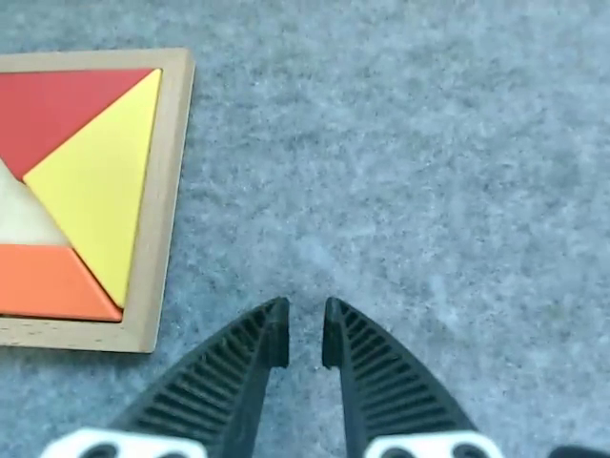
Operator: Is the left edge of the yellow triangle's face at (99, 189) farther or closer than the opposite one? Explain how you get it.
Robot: Normal (right, down, forward): (-0.10, -0.30, -0.95)
Result: farther
